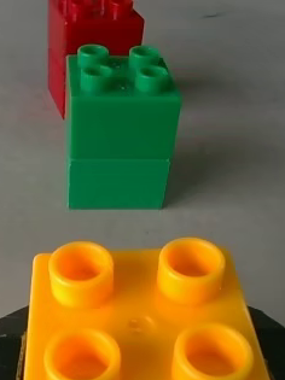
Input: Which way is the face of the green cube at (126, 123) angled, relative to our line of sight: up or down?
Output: Down.
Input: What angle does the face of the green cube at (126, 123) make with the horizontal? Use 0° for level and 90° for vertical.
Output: 84 deg.
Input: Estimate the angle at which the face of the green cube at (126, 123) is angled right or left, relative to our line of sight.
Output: 6 deg right.
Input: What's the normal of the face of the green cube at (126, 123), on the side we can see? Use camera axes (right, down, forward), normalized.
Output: (0.13, 0.48, -0.87)
